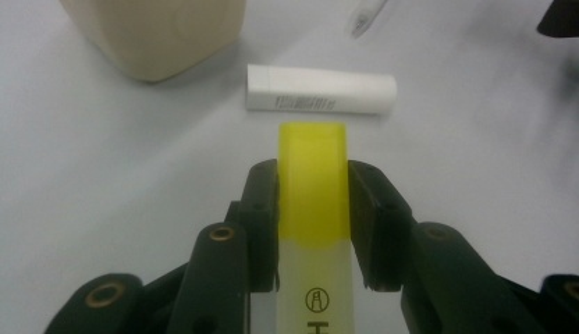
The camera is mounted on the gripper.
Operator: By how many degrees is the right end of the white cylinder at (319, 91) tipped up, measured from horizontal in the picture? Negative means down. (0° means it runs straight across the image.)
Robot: -5
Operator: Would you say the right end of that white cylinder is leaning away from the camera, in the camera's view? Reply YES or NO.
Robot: YES
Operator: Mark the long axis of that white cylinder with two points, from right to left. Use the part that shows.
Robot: (396, 98) and (246, 85)
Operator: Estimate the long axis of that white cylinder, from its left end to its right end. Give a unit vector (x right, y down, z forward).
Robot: [0.98, 0.03, 0.20]
